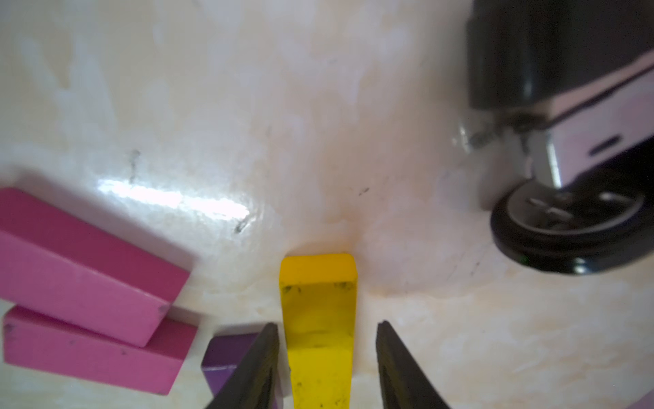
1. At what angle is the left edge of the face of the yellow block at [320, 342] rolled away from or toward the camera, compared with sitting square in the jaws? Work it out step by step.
Normal (right, down, forward): (0.09, 0.44, -0.89)
Line between the fingertips: (1.00, 0.01, 0.01)
Result: 5 degrees toward
